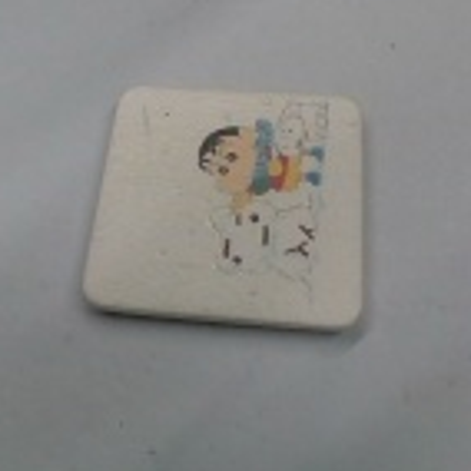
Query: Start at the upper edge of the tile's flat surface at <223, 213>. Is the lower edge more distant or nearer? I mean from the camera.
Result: nearer
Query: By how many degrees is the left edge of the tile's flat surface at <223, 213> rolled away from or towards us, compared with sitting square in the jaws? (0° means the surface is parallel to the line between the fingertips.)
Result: 5° away
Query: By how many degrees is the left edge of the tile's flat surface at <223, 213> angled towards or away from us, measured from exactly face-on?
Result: 2° away
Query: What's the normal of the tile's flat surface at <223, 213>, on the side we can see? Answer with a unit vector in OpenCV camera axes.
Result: [-0.01, -0.47, -0.88]
